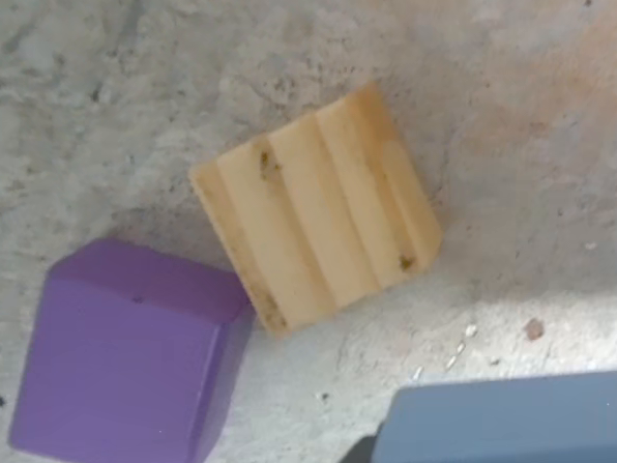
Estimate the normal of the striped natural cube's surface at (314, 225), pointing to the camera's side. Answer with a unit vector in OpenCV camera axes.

(-0.30, 0.34, -0.89)

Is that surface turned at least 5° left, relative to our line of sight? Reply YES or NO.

YES

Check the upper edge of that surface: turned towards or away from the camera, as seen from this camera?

towards the camera

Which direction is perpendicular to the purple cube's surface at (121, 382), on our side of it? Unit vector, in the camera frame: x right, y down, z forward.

(-0.29, 0.35, -0.89)

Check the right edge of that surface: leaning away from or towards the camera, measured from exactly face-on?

towards the camera

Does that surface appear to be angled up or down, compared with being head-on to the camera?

down

